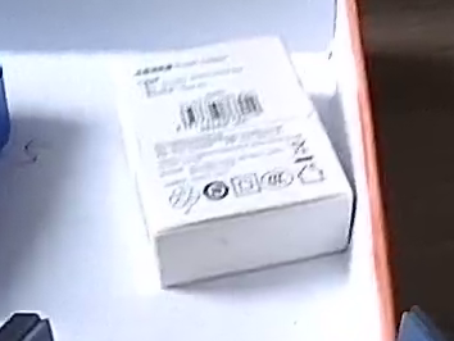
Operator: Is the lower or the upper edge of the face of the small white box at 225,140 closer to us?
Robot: lower
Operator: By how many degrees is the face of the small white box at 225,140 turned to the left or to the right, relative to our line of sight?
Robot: 2 deg left
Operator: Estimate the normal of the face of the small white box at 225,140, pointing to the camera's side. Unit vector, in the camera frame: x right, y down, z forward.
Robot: [-0.03, -0.68, -0.73]
